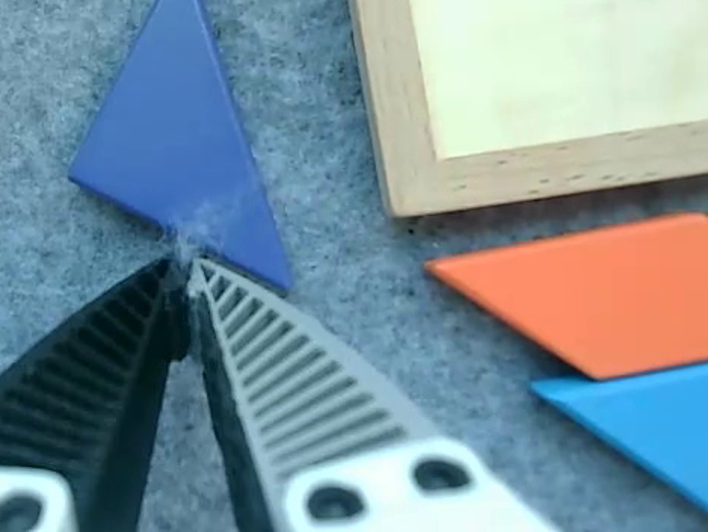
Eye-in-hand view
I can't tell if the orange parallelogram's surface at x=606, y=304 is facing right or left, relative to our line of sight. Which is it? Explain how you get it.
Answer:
Normal (right, down, forward): (0.10, 0.07, -0.99)
Result: Right
